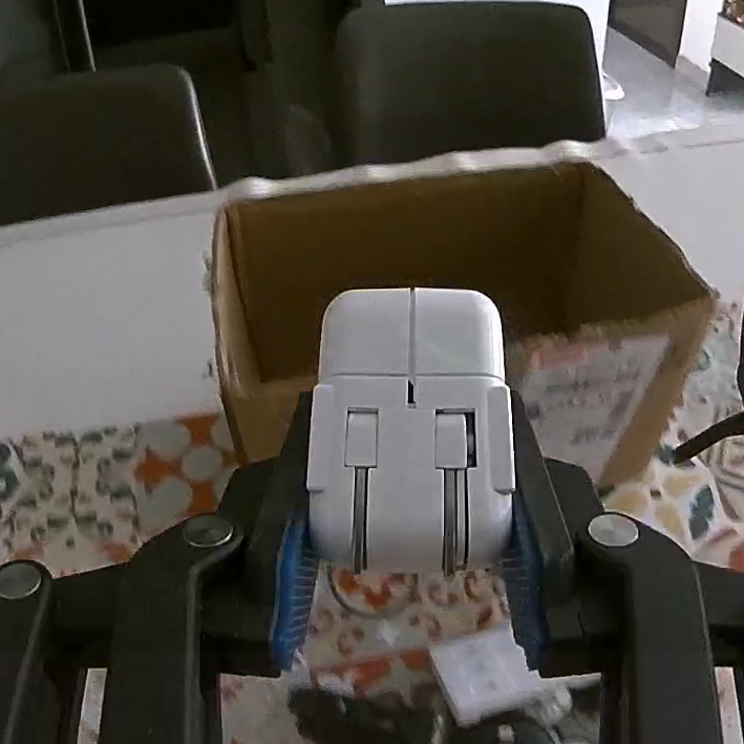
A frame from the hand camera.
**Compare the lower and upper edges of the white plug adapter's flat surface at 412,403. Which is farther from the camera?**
upper

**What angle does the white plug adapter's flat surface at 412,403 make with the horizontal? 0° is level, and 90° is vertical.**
23°

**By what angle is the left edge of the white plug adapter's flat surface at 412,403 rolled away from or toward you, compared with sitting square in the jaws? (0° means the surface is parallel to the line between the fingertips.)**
toward by 1°

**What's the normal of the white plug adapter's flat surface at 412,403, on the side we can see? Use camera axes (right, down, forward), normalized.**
(-0.02, -0.33, -0.94)

